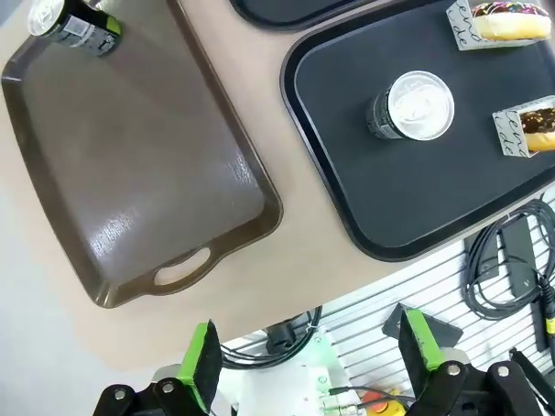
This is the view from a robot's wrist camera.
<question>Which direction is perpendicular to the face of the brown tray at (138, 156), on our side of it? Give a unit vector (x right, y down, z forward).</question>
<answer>x=-0.09, y=0.20, z=-0.98</answer>
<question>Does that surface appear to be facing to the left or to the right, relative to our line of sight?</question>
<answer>to the left</answer>
